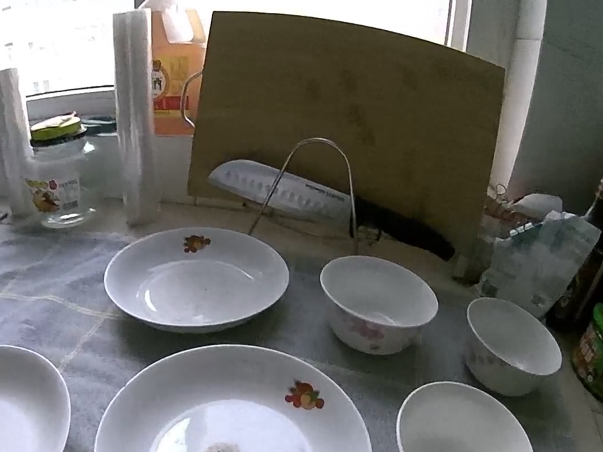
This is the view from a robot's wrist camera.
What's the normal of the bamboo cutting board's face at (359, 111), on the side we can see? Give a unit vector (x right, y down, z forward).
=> (-0.10, 0.11, -0.99)
